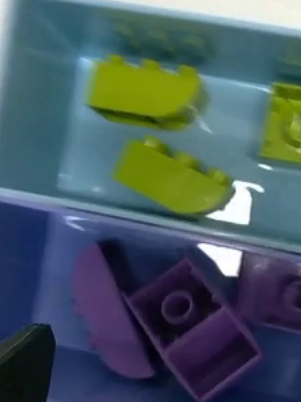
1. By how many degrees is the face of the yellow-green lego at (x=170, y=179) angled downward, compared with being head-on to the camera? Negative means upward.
-6
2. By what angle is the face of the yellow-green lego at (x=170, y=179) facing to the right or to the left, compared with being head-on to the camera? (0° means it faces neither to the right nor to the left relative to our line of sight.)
12° left.
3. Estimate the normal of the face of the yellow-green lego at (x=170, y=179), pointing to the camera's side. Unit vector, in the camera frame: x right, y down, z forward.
x=-0.25, y=-0.06, z=-0.97
